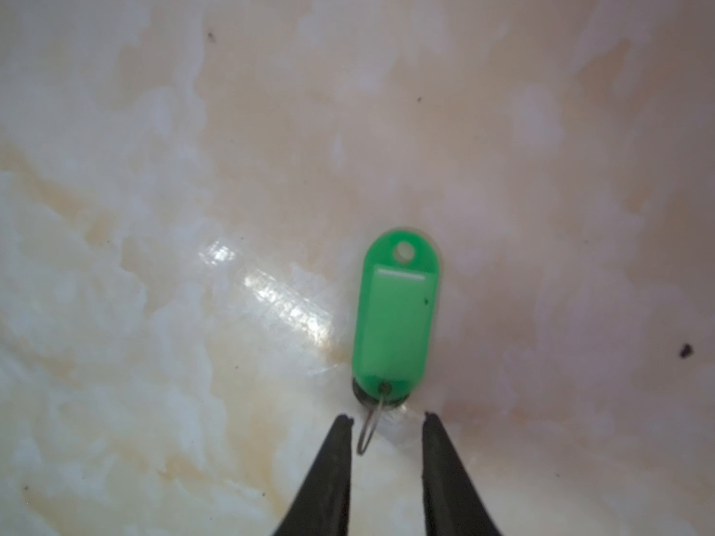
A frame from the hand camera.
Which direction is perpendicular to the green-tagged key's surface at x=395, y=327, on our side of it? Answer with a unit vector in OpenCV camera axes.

[-0.11, 0.22, -0.97]

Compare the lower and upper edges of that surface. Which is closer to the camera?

Upper

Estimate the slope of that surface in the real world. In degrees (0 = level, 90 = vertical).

4 degrees

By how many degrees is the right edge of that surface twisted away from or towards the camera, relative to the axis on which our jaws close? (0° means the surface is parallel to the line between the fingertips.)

Towards by 2 degrees

